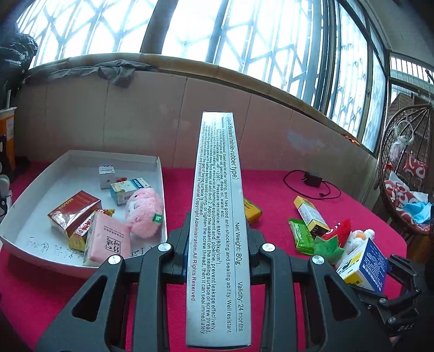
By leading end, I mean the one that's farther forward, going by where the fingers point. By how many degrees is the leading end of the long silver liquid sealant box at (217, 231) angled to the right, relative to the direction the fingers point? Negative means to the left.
1
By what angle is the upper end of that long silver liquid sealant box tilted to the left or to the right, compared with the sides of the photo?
0°
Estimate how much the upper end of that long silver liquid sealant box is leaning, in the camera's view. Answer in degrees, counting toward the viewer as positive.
-36
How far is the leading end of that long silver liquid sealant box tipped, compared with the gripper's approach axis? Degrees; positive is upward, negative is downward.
36
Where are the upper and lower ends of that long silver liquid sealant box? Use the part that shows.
(217, 111) and (216, 348)
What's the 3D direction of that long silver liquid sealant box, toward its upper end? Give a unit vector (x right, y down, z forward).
[0.01, -0.77, 0.64]
